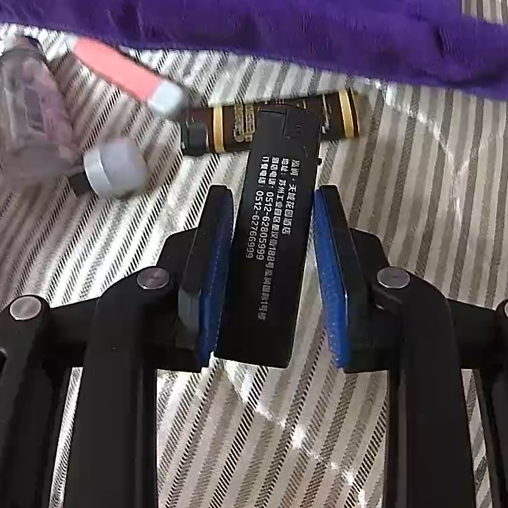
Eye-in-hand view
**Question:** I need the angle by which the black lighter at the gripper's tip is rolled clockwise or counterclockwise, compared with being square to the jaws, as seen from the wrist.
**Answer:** Clockwise by 12°.

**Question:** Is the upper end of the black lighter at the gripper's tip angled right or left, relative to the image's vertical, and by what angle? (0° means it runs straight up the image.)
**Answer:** Right by 9°.

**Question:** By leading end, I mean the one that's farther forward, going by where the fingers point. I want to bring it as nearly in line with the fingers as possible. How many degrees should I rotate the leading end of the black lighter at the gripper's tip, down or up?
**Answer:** Turn it down by 46°.

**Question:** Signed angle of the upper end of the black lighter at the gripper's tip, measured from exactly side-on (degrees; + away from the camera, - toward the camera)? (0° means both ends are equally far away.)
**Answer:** 10

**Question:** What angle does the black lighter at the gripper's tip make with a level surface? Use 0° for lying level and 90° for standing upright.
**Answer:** 3°.

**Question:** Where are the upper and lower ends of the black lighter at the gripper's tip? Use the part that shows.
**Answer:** 292,105 and 251,366

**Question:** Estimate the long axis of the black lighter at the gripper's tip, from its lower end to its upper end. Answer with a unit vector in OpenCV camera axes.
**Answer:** [0.16, -0.98, 0.12]

